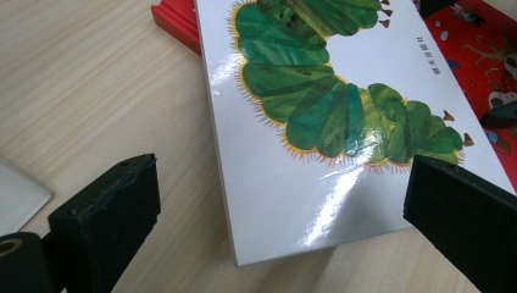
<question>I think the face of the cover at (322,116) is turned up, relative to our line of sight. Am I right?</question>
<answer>yes</answer>
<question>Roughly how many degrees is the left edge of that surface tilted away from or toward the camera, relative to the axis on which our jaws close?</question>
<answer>8 deg toward</answer>
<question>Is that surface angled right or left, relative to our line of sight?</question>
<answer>right</answer>
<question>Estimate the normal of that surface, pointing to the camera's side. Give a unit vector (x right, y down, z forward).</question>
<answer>x=0.13, y=-0.38, z=-0.91</answer>
